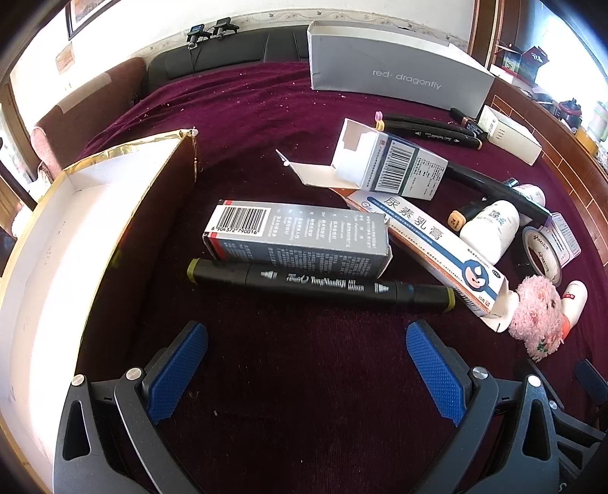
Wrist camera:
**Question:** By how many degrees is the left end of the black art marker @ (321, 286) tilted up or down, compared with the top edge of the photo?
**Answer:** 7° up

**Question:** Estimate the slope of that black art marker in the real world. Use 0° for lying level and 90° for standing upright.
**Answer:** 0°

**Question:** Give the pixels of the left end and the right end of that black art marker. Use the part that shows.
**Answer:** (187, 266) and (455, 299)

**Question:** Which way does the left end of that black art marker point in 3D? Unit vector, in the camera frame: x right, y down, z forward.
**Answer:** x=-0.99, y=-0.12, z=0.09

